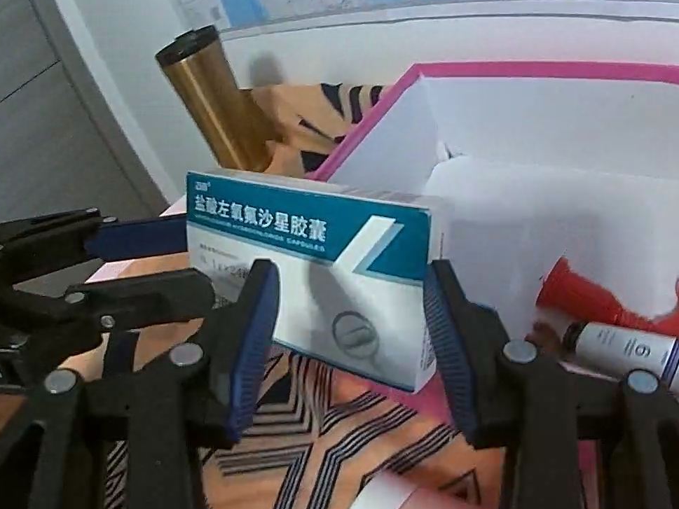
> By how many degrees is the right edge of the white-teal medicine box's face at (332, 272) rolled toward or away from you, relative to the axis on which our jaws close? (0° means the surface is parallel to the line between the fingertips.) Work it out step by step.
Normal (right, down, forward): [-0.52, 0.17, -0.84]
Line between the fingertips: [1.00, 0.00, -0.02]
Result: 30 deg toward.
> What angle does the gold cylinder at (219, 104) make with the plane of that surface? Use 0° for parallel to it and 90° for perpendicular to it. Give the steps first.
Ends: lower (260, 172); upper (180, 35)
Axis, upper to lower (right, down, forward): [0.32, 0.57, 0.76]
Other normal: [-0.52, 0.17, -0.84]
Result: 45 deg.
